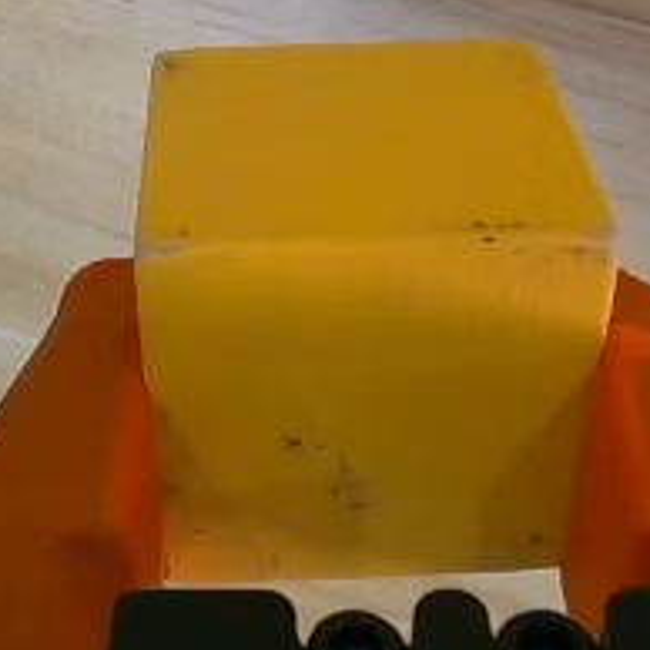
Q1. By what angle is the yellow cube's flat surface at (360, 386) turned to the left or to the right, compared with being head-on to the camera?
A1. 4° to the right.

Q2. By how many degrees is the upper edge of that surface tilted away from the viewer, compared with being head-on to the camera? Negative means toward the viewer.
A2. -38

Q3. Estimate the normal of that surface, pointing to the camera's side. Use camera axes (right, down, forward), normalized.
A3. x=0.04, y=0.58, z=-0.81

